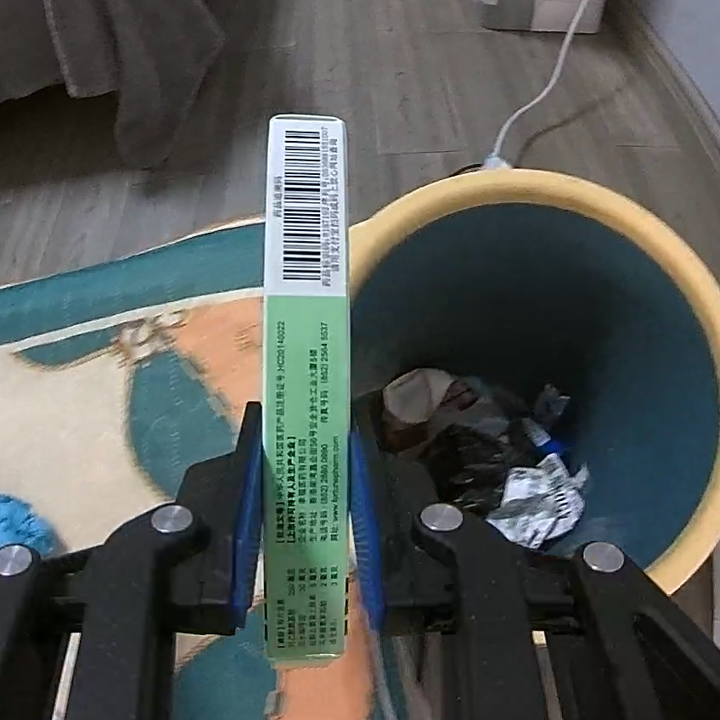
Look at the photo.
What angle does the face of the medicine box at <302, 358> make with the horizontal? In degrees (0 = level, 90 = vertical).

23°

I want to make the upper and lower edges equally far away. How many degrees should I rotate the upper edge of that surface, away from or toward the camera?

turn it 4° toward the camera

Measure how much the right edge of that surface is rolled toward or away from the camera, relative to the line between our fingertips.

5° away from the camera

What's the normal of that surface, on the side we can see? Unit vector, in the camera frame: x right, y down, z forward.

(0.20, -0.07, -0.98)

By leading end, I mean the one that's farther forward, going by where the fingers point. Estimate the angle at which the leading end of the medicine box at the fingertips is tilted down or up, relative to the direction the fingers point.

64° up

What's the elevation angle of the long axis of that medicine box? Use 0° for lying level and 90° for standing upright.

19°

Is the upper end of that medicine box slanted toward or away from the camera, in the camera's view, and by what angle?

1° away from the camera

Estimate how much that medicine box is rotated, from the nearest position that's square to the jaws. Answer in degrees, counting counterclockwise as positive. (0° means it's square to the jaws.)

1

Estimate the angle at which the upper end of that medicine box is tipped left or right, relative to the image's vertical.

1° left

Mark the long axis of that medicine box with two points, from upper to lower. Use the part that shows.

<305, 115> and <311, 667>

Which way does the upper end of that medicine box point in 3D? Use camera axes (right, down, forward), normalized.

(-0.02, -1.00, 0.07)

